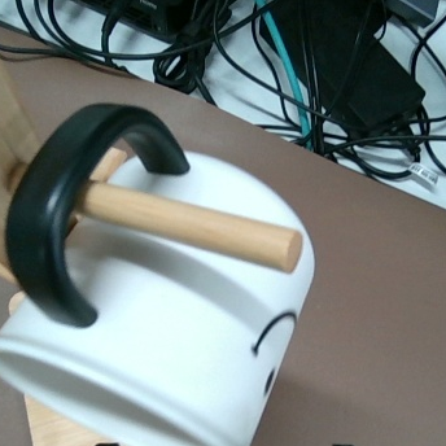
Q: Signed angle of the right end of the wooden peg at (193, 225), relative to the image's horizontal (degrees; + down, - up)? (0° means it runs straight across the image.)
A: 15
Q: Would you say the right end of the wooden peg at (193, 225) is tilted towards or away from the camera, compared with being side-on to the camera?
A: Towards the camera
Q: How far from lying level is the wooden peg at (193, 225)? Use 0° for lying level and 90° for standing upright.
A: 26°
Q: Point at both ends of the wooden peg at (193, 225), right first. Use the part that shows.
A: (301, 254) and (79, 195)
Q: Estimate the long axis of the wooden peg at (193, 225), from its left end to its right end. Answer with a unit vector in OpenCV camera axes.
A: x=0.82, y=0.20, z=-0.53
